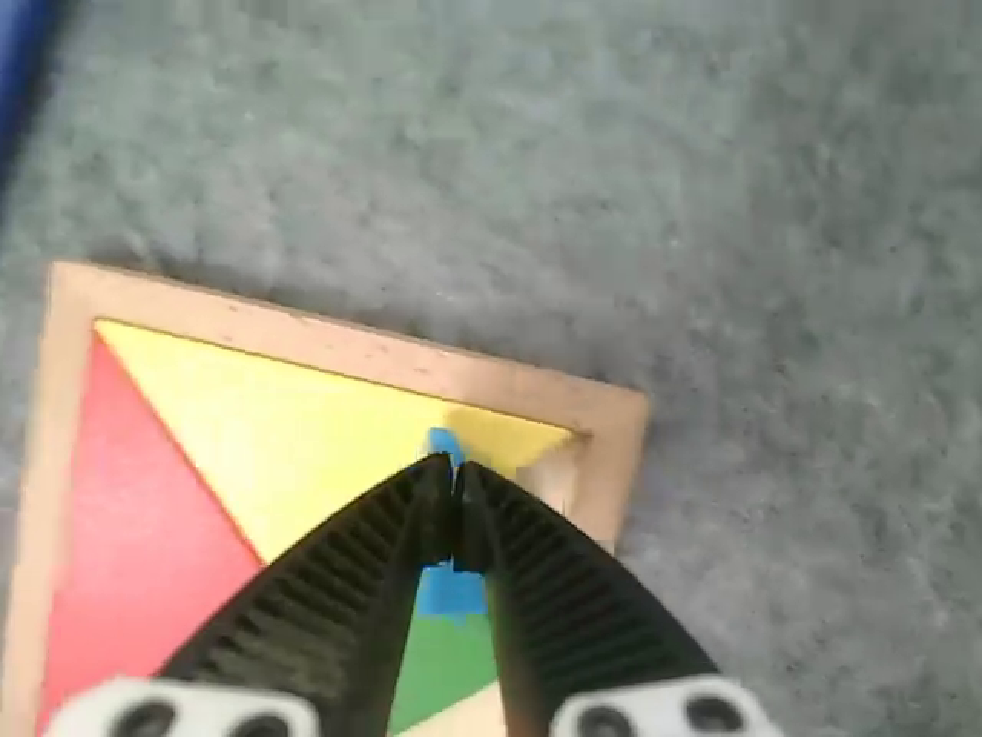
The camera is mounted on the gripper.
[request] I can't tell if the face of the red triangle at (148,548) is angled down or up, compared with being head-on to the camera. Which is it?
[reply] Down.
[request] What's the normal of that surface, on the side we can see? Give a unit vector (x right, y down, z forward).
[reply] (-0.03, 0.14, -0.99)
